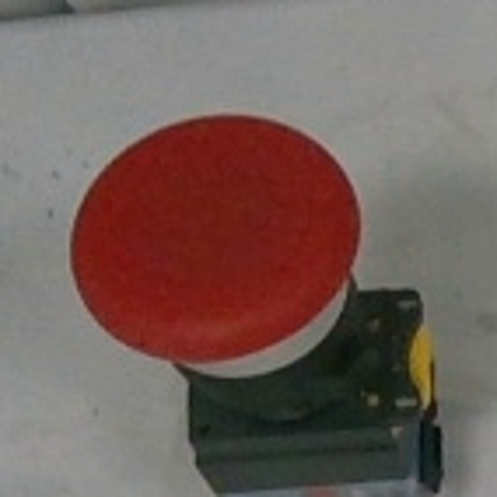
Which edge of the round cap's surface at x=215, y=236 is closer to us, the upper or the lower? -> Lower
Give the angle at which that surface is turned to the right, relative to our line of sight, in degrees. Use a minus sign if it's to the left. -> -16
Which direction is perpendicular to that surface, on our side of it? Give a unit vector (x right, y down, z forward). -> (-0.22, -0.50, -0.84)
